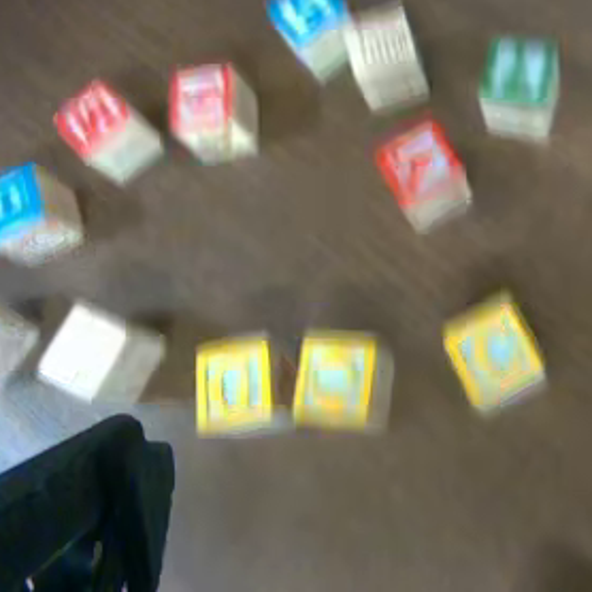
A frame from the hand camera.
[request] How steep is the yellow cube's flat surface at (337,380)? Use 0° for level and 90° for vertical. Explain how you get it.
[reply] Normal (right, down, forward): (-0.38, -0.24, -0.89)
Up: (-0.37, -0.25, -0.89)
Result: 1 degree
